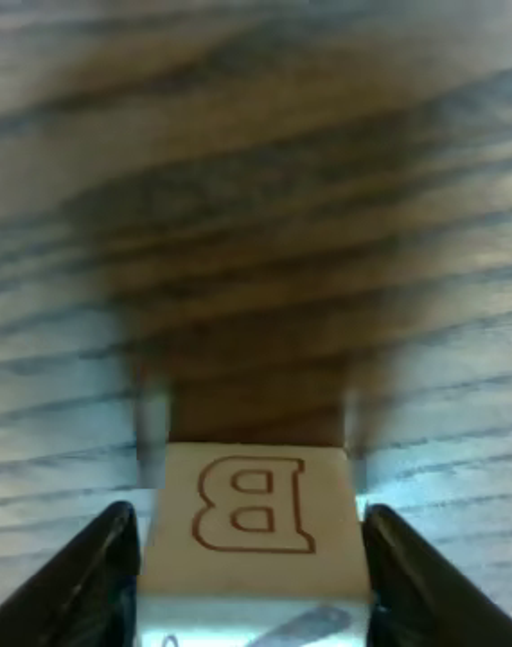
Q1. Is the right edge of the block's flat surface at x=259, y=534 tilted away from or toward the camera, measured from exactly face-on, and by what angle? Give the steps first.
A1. Normal (right, down, forward): (0.06, -0.88, -0.46)
Result: 5° away

